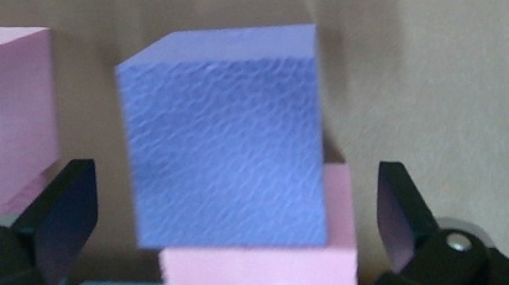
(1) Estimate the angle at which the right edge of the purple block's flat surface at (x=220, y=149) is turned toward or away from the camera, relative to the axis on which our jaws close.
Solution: 4° toward the camera
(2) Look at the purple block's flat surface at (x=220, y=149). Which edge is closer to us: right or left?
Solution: the right edge
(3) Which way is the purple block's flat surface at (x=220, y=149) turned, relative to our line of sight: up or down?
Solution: down
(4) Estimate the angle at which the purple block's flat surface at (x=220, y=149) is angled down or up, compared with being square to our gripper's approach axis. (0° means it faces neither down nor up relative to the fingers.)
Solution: 2° down
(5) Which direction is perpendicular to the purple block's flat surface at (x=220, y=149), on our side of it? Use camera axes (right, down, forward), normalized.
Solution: x=-0.10, y=0.39, z=-0.92
